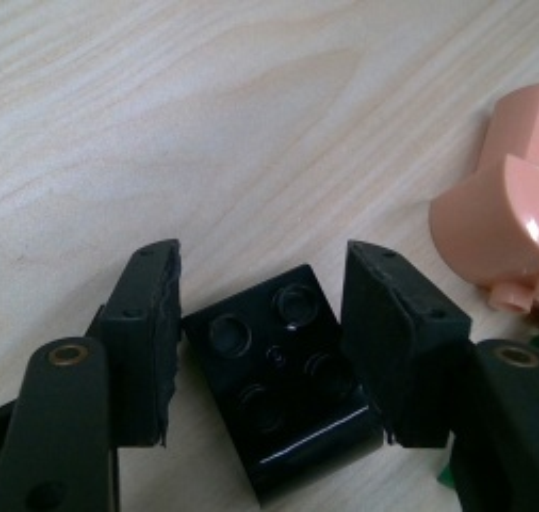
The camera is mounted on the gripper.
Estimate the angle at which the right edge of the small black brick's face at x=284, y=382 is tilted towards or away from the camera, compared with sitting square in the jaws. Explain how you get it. Normal (right, down, forward): [0.16, -0.21, -0.97]
Line between the fingertips: [1.00, 0.01, 0.10]
Result: 3° away
